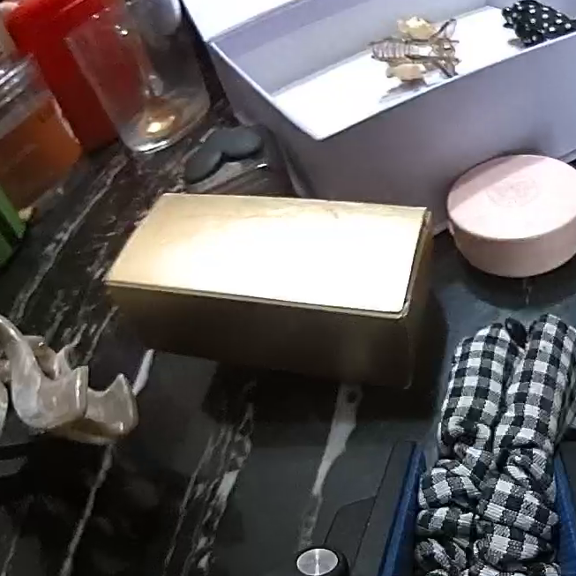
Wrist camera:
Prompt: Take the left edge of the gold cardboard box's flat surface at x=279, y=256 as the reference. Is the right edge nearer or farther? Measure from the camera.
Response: Nearer.

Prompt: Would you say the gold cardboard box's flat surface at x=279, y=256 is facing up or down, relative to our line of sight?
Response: Up.

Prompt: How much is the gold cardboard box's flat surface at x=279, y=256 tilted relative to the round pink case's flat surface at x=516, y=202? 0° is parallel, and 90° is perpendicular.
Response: 11°.

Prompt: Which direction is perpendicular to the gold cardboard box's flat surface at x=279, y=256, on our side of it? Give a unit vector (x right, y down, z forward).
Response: (-0.24, -0.60, -0.76)

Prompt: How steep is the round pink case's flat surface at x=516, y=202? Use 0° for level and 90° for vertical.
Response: 1°.

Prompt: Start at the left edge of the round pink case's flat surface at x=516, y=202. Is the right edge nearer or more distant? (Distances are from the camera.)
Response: Nearer.

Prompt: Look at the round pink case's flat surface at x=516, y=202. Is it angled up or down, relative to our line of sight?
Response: Up.

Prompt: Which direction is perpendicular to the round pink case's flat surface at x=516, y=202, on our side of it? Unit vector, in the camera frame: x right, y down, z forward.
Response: (-0.38, -0.67, -0.64)

